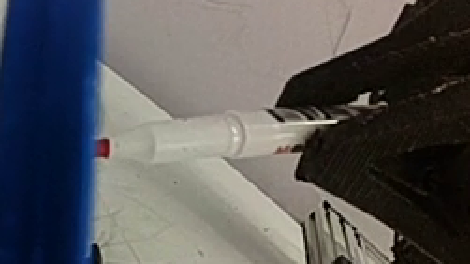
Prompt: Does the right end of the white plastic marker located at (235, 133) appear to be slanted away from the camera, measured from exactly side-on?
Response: Yep.

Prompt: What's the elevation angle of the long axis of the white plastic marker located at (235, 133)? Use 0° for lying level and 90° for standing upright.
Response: 31°.

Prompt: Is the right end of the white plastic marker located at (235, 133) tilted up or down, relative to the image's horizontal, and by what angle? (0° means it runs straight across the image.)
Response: Up by 8°.

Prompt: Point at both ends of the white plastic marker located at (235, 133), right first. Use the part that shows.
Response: (372, 116) and (97, 153)

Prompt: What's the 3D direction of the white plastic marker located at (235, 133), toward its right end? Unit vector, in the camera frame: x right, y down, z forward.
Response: (0.86, -0.12, 0.50)

